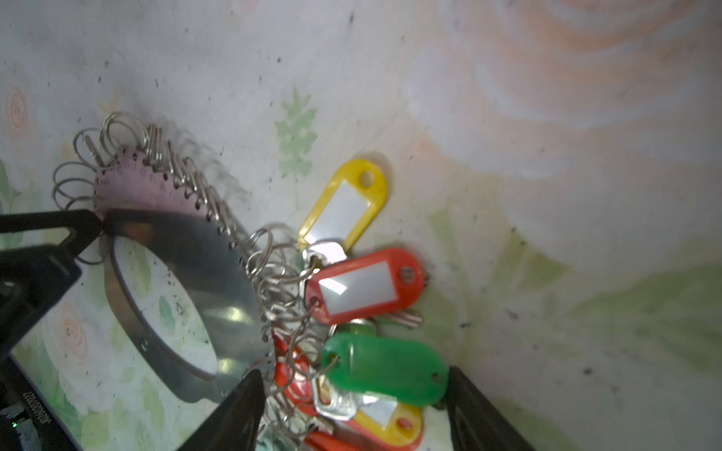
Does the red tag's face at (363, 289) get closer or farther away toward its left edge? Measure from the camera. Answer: Farther away
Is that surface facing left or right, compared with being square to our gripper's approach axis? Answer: Left
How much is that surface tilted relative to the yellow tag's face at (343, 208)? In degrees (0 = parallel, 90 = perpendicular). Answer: 6 degrees
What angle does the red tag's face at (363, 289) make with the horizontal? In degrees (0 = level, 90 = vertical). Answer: 5 degrees
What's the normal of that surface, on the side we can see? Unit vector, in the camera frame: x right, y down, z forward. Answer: x=-0.26, y=0.06, z=-0.96
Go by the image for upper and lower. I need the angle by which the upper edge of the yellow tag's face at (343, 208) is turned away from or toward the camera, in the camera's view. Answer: Toward by 2 degrees
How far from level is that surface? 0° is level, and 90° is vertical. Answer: 2 degrees
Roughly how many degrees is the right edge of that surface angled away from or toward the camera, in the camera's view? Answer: Toward by 25 degrees
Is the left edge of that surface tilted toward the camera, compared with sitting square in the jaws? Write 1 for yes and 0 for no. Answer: 0
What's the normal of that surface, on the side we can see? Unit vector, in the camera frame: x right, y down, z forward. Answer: x=-0.36, y=0.09, z=-0.93
